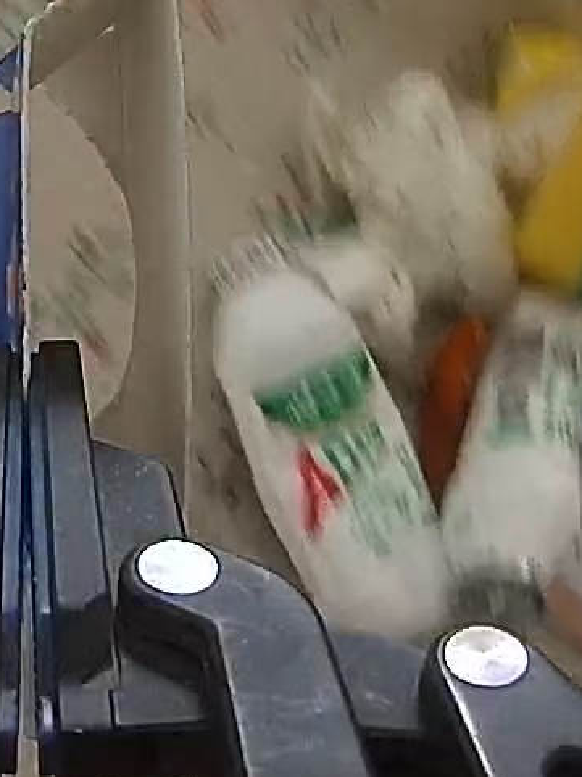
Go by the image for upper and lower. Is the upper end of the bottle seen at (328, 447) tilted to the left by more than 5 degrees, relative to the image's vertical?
yes
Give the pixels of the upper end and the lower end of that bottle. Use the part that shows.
(238, 251) and (413, 643)
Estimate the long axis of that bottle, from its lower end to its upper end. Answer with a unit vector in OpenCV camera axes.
[-0.42, -0.91, 0.05]
